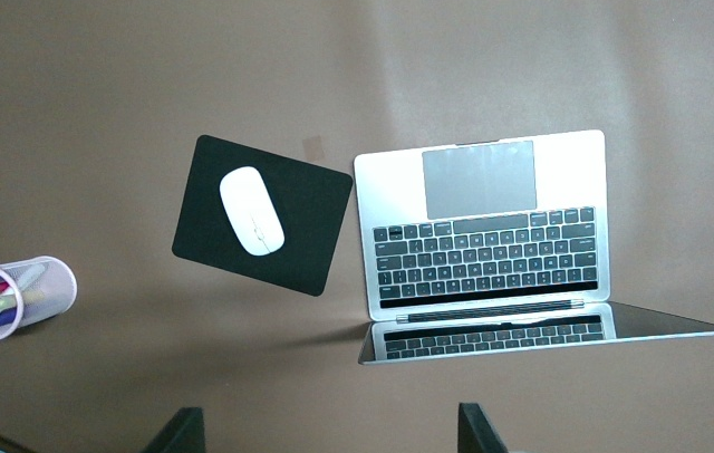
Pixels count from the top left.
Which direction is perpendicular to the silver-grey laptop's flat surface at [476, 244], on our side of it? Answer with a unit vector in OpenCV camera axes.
(-0.06, 0.05, -1.00)
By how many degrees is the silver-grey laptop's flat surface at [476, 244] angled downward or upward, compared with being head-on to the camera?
5° down
